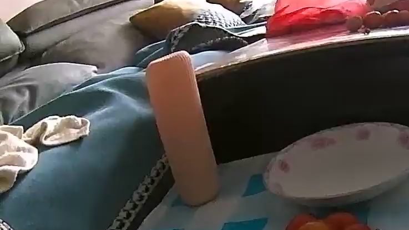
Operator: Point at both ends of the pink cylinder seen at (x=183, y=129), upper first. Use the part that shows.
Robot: (x=166, y=56) and (x=205, y=203)
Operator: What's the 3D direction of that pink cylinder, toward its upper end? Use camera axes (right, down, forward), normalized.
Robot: x=-0.27, y=-0.94, z=-0.22
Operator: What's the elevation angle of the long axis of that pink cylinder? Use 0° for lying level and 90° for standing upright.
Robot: 87°
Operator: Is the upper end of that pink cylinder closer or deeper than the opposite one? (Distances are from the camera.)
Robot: closer
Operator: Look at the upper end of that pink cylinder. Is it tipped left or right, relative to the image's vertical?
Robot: left
